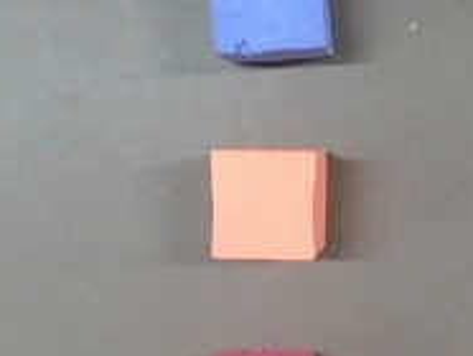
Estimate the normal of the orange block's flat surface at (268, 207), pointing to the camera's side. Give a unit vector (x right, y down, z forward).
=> x=-0.16, y=0.02, z=-0.99
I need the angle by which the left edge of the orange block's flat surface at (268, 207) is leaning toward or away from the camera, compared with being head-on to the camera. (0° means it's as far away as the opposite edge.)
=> Away from the camera by 8 degrees
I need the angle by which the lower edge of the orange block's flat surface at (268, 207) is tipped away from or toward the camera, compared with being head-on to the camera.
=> Away from the camera by 3 degrees
